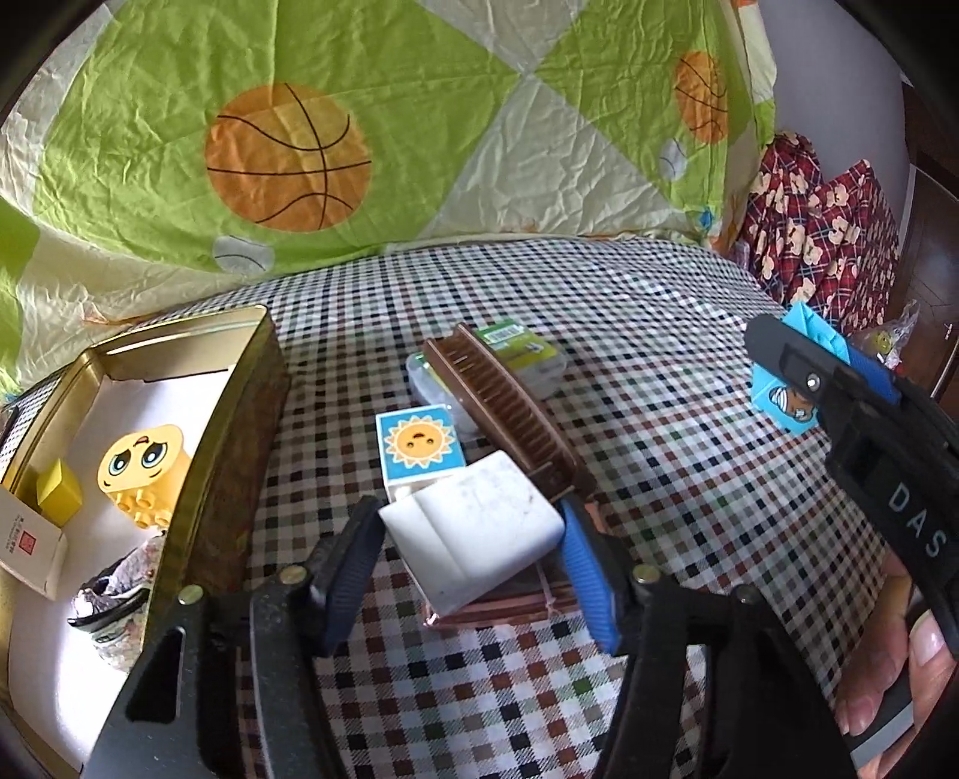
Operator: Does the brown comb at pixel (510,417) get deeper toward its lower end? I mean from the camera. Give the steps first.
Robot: Ends: lower (583,502); upper (435,332)
Axis, upper to lower (right, down, forward): [0.63, 0.72, -0.28]
Result: no
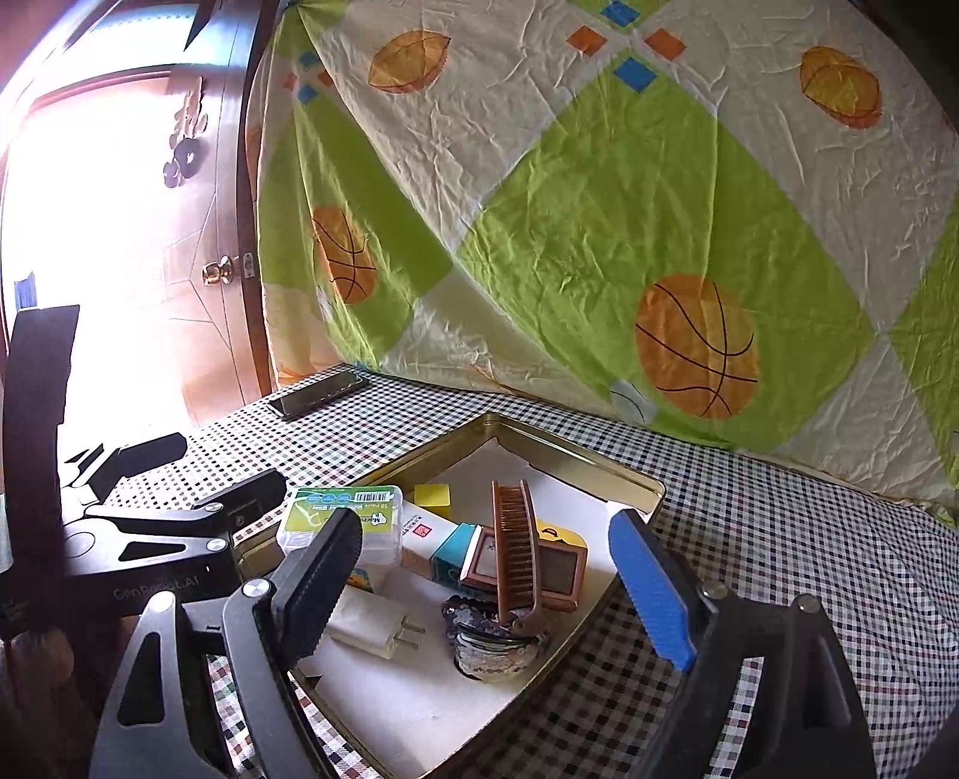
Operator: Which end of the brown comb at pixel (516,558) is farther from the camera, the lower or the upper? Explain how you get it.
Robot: Ends: upper (510,479); lower (521,636)
Axis, lower to upper (right, down, forward): [-0.02, -0.69, 0.72]
Result: upper
